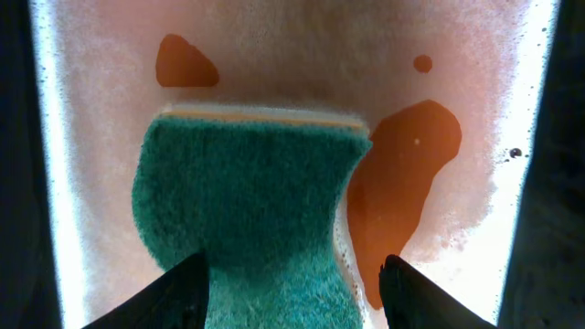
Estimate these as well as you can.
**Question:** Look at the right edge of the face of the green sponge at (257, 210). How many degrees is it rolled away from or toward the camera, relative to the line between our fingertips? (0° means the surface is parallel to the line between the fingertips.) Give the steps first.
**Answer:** Normal (right, down, forward): (0.02, 0.23, -0.97)
Line between the fingertips: (1.00, 0.01, -0.01)
Result: away by 2 deg

